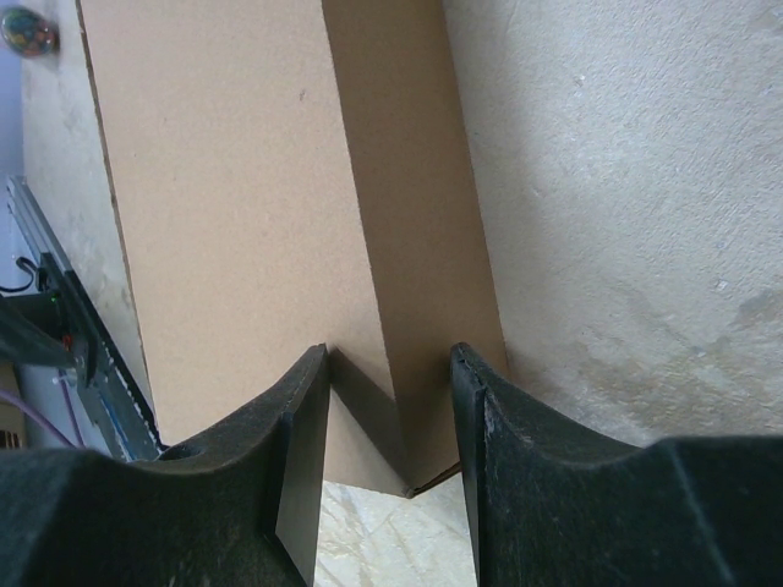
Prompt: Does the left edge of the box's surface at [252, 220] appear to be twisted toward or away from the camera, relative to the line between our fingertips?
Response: away

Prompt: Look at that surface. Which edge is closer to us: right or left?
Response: right

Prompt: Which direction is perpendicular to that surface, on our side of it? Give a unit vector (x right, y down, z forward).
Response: [-0.68, 0.13, -0.72]

